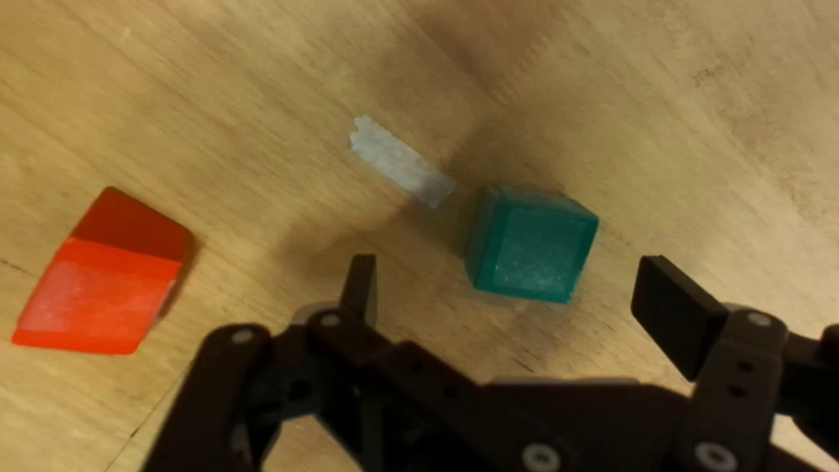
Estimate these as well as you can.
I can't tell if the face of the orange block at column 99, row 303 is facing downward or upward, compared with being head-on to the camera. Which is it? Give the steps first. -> Normal (right, down, forward): x=0.51, y=0.50, z=-0.70
Result: down
